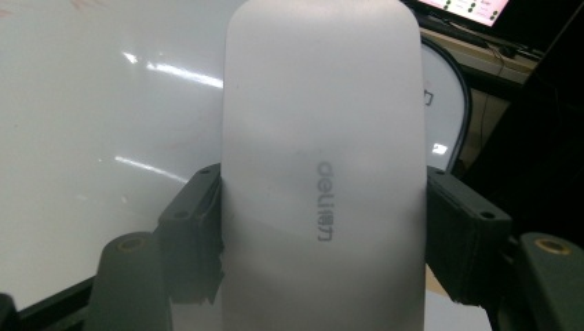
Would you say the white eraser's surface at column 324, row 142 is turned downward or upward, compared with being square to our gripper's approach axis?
up
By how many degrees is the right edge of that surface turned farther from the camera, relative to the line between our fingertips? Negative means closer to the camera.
-2
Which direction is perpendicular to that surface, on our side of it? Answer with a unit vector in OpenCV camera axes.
(-0.03, -0.07, -1.00)
